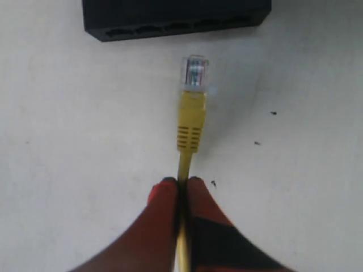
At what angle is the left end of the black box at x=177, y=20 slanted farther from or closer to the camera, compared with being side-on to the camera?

0°.

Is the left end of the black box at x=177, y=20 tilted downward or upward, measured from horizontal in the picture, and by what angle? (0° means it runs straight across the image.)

Downward by 4°.

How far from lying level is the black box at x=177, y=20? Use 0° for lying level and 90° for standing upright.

5°.

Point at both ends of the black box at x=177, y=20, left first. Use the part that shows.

x=84, y=26 and x=271, y=14

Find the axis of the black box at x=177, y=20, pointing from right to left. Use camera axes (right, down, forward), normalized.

(-1.00, 0.06, 0.02)

